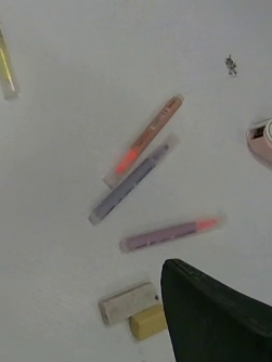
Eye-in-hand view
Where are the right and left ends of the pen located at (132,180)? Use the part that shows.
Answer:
(176,137) and (90,222)
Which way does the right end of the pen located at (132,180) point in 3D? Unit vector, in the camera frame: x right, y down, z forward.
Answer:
[0.60, -0.61, 0.52]
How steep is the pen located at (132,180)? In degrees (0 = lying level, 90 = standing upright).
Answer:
1°
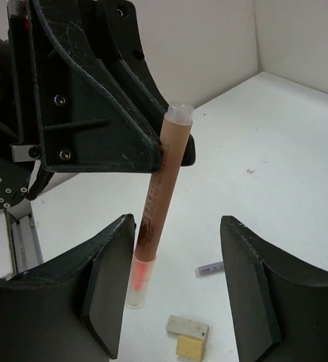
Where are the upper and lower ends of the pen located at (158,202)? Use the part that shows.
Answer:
(183,103) and (131,307)
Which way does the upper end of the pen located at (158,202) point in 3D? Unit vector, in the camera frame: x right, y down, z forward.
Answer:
[0.21, -0.84, -0.49]
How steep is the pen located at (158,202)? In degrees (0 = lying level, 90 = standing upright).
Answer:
59°
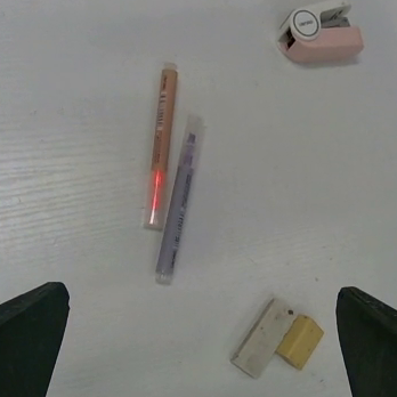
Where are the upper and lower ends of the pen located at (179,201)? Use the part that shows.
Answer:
(197,116) and (162,283)
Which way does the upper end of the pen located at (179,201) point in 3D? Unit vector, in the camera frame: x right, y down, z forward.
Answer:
[0.19, -0.93, 0.32]
